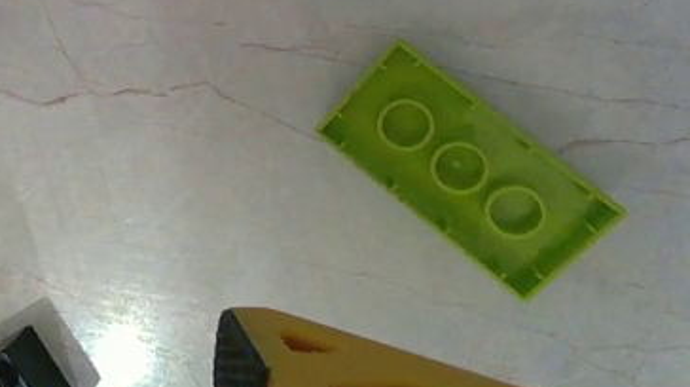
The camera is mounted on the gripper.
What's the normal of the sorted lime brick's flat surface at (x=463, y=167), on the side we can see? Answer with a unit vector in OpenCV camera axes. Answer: [0.04, 0.20, -0.98]
